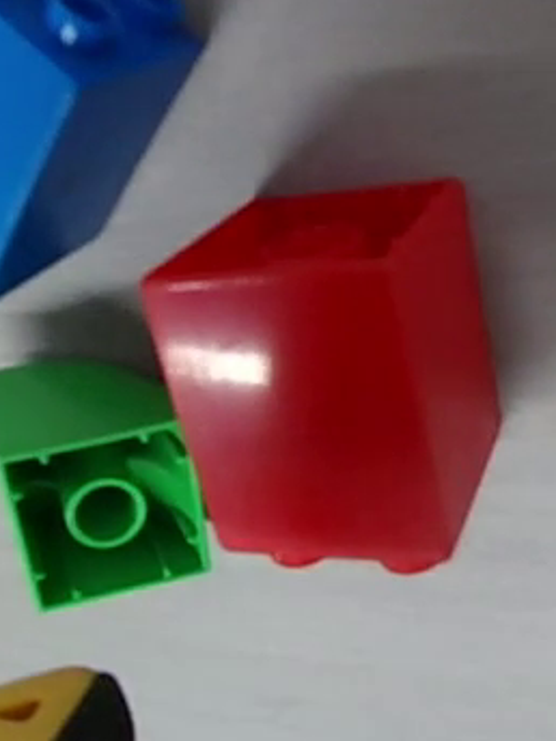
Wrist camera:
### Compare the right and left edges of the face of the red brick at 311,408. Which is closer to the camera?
right

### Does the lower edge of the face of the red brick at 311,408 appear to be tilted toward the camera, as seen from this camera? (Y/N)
N

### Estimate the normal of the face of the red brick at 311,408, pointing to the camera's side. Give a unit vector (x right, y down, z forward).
x=-0.35, y=0.42, z=-0.84

